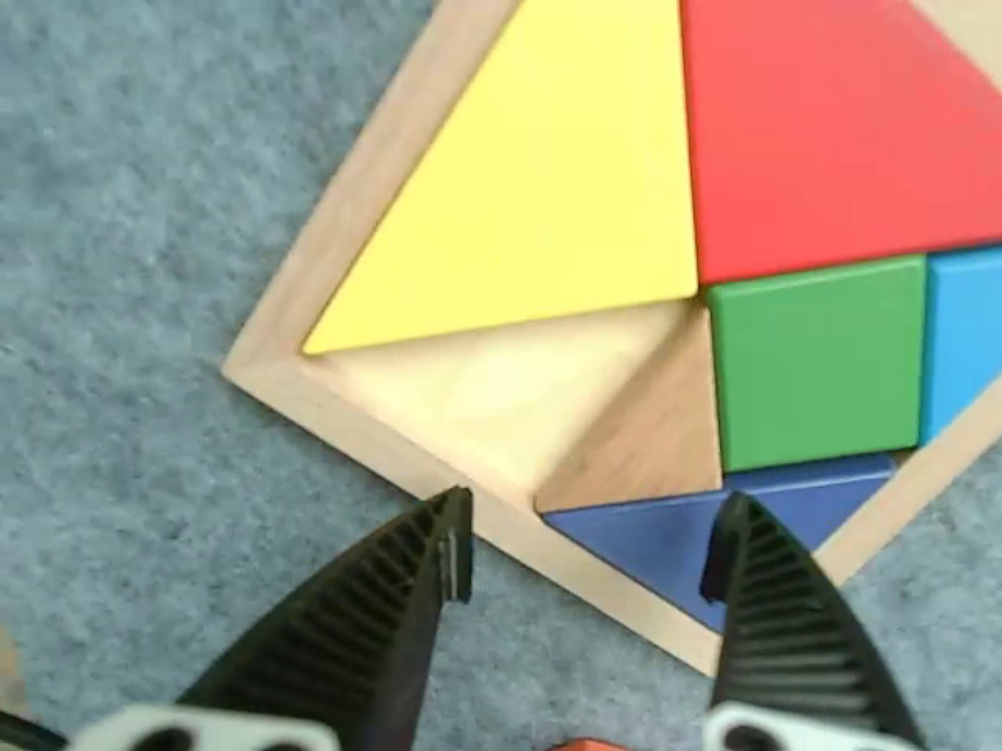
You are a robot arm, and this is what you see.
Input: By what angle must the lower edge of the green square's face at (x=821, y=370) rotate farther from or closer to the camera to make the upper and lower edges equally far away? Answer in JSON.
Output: {"turn": "closer", "degrees": 24}
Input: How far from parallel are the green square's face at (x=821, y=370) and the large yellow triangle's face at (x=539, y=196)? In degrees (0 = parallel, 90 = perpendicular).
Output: 1°
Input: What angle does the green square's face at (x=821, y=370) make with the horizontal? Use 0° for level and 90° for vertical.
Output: 1°
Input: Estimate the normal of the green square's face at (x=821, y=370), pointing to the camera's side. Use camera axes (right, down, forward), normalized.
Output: x=-0.03, y=0.38, z=-0.92
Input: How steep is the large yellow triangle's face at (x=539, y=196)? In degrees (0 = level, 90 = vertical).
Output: 1°
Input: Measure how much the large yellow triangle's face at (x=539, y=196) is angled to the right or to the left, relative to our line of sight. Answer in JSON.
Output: {"direction": "none", "degrees": 0}
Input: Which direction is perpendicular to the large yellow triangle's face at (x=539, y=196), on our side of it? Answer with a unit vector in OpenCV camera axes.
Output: x=-0.05, y=0.38, z=-0.93
